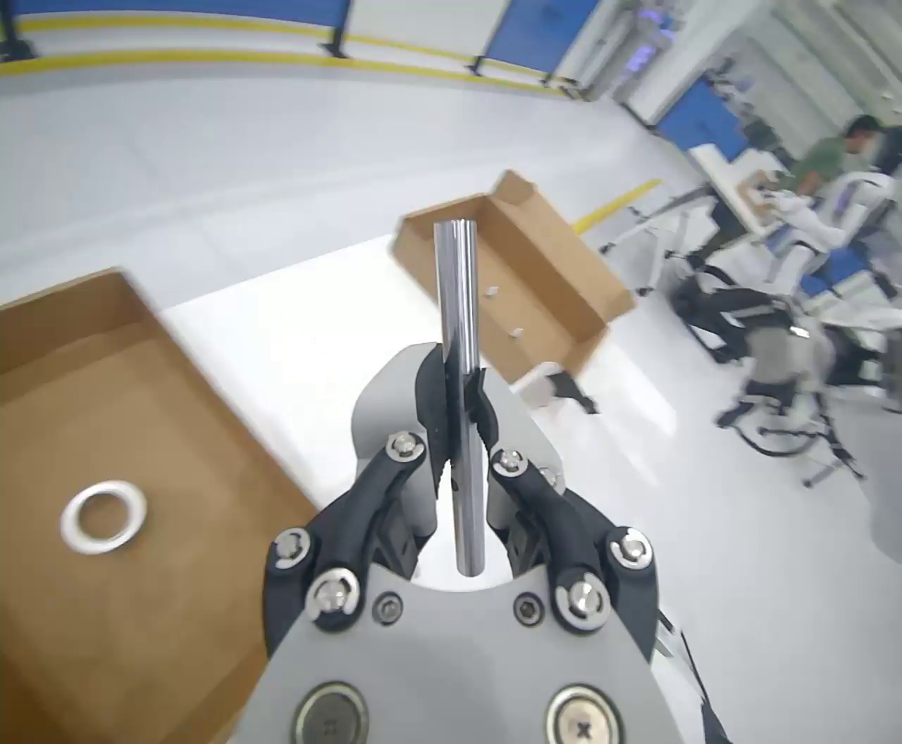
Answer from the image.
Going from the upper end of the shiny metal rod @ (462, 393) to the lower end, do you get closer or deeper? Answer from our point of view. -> Deeper
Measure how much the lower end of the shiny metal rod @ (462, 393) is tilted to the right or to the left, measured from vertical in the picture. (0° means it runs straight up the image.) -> To the right by 3°
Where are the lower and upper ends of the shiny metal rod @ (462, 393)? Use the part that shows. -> (469, 576) and (454, 220)
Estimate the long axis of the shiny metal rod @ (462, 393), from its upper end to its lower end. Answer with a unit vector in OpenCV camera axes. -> x=0.05, y=0.97, z=0.24
